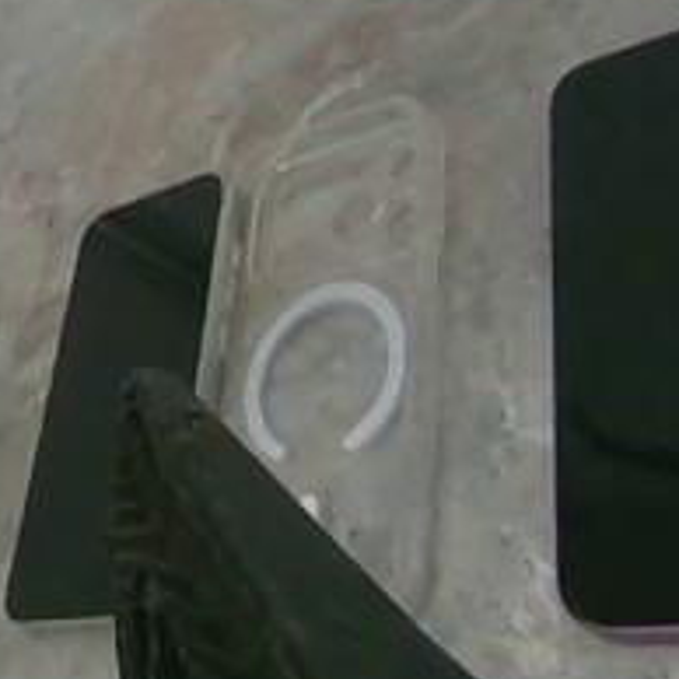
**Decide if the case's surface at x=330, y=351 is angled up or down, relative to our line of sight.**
Up

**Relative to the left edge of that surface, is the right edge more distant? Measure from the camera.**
No

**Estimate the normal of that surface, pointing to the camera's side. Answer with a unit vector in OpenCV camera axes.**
(-0.60, -0.43, -0.67)

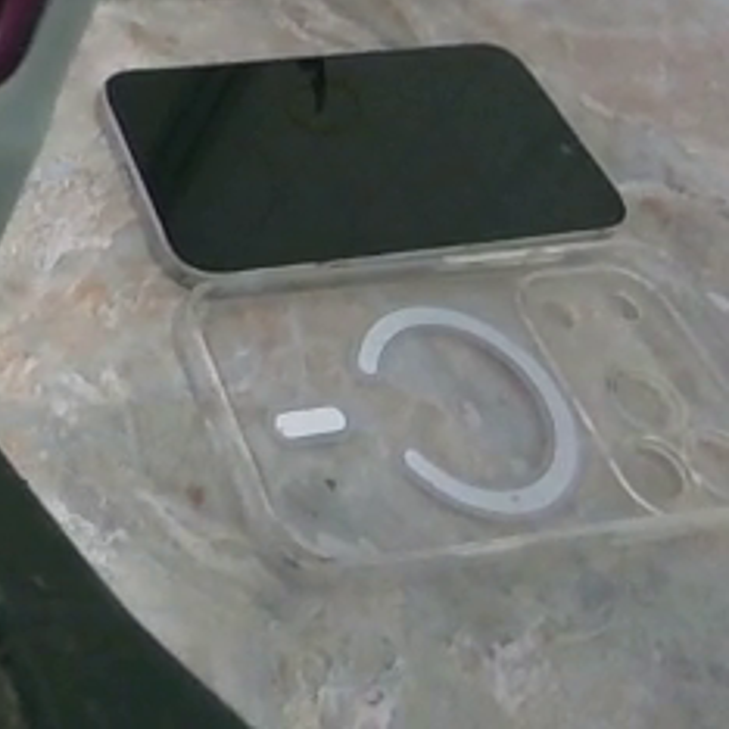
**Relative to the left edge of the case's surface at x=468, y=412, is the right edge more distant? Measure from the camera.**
Yes

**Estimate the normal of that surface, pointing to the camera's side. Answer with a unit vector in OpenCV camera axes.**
(0.48, -0.43, -0.77)

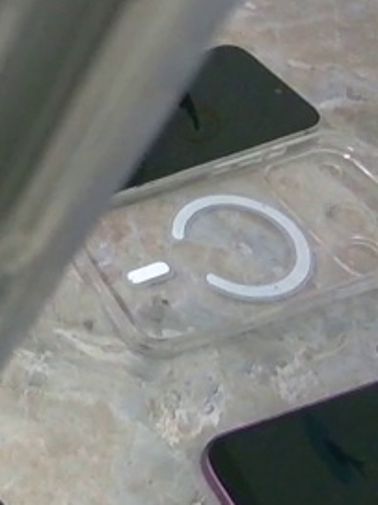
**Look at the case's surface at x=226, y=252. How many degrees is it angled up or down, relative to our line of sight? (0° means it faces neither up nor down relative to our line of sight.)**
Up by 36 degrees

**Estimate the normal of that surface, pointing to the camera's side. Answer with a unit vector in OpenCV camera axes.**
(0.26, -0.56, -0.78)

